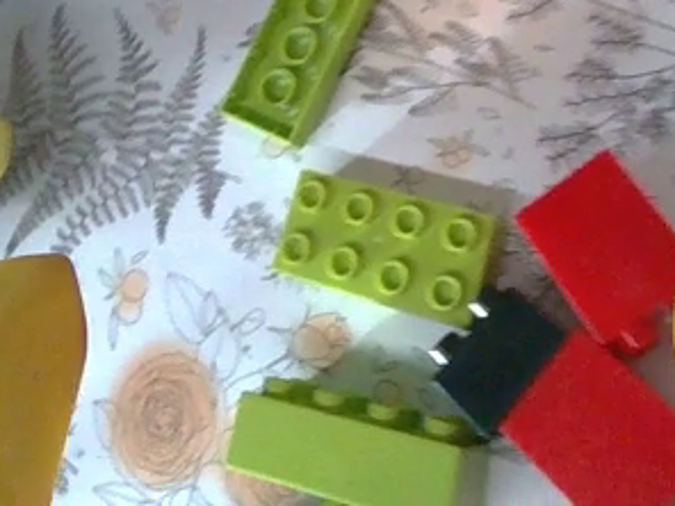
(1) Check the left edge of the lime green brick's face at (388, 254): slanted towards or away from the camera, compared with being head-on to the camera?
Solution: Away.
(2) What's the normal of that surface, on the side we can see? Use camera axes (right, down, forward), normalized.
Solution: x=-0.39, y=-0.15, z=-0.91
